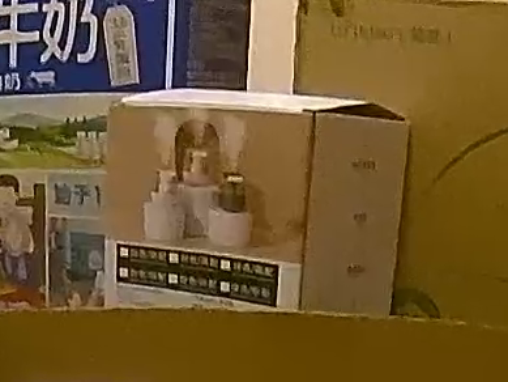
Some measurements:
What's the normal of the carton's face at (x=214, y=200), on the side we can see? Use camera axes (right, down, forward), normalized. (-0.49, 0.05, -0.87)
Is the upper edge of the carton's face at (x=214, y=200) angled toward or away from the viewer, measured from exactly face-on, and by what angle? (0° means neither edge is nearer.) Toward by 5°
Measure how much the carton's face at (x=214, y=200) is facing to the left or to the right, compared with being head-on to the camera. Left by 32°
